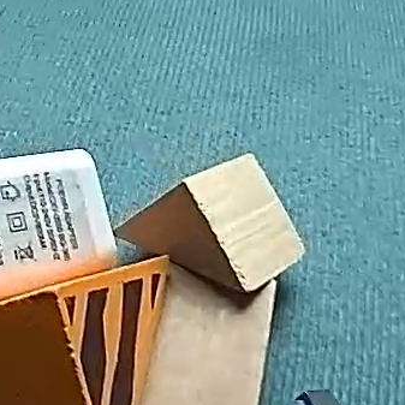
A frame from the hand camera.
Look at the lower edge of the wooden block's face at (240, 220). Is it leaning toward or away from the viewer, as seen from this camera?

Toward the viewer.

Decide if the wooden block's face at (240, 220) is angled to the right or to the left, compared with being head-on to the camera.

To the right.

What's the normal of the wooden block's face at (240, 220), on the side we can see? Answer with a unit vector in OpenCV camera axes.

(0.68, -0.42, -0.60)

